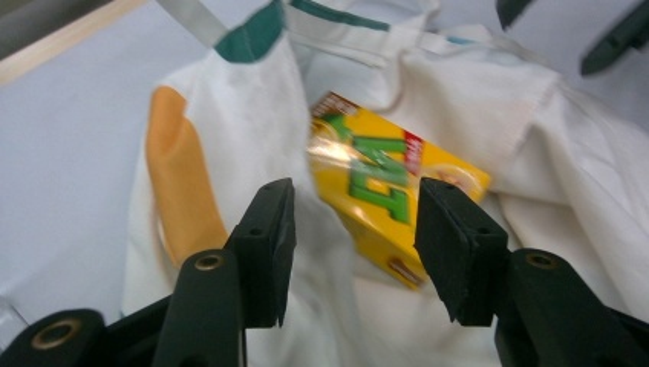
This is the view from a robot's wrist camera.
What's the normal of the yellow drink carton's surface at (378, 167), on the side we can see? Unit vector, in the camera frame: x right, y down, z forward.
(-0.01, -0.51, -0.86)

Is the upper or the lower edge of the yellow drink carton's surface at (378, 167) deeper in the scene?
upper

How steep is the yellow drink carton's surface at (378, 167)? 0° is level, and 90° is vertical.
2°

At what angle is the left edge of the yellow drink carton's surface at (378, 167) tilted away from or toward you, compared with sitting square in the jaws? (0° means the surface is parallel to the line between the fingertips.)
0°

